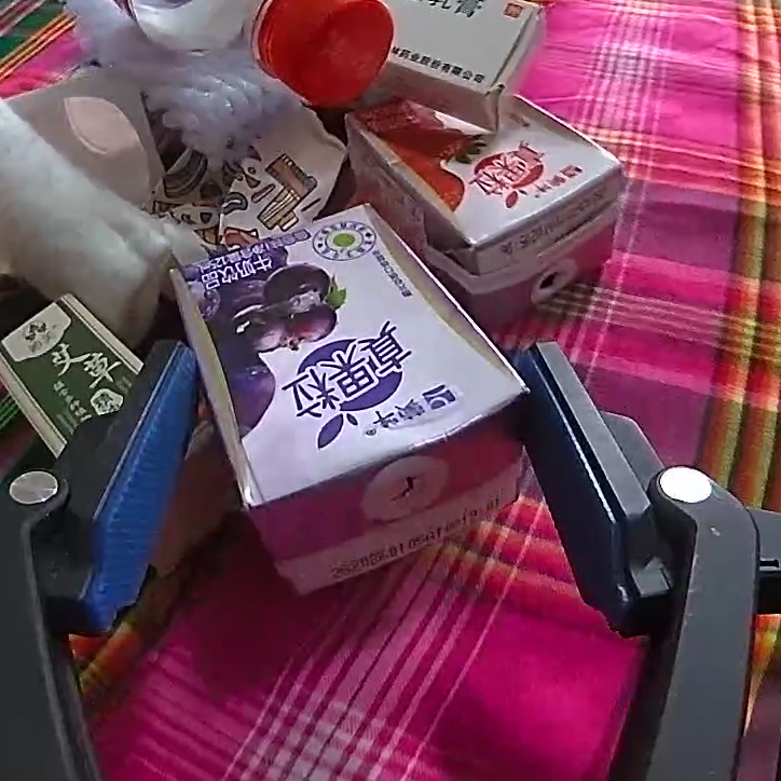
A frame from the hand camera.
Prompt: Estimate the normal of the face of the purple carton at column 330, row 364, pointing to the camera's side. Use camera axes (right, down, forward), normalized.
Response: x=-0.10, y=-0.62, z=-0.78

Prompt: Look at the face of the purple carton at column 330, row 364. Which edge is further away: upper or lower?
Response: the upper edge

